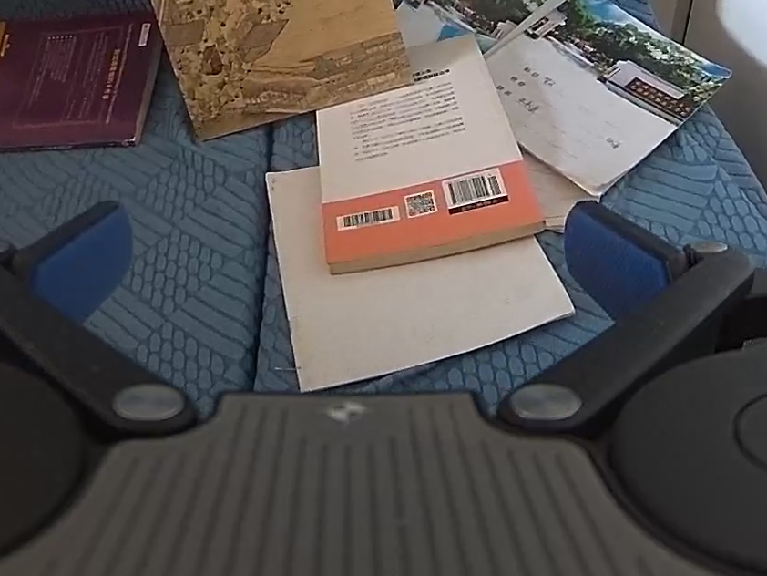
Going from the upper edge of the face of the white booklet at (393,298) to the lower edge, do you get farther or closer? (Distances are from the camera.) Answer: Closer.
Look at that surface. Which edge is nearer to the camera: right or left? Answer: Right.
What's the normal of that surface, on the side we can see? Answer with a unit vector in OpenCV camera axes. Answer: x=-0.16, y=-0.46, z=-0.87
